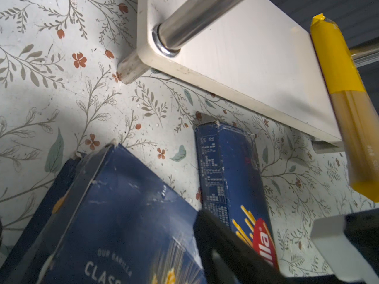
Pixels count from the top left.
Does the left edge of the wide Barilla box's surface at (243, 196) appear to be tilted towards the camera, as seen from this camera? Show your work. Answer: Normal (right, down, forward): [0.76, -0.20, -0.62]
Result: Yes.
